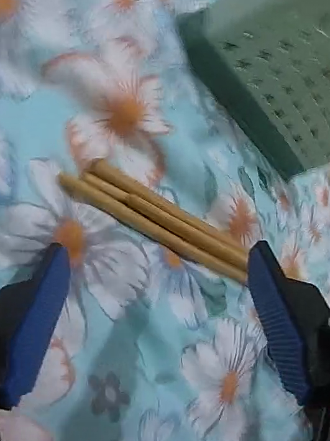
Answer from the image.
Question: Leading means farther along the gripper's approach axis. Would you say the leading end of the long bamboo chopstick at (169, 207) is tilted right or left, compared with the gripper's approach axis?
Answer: right

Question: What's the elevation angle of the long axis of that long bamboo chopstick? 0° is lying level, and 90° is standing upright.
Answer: 1 degree

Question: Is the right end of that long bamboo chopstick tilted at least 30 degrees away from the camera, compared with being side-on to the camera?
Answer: yep

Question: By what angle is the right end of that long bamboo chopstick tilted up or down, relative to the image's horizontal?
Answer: 29 degrees down

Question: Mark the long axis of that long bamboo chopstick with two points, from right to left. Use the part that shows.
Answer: (248, 250) and (90, 162)

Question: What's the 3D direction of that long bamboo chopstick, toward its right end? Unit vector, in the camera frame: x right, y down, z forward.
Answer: [0.62, 0.32, 0.72]

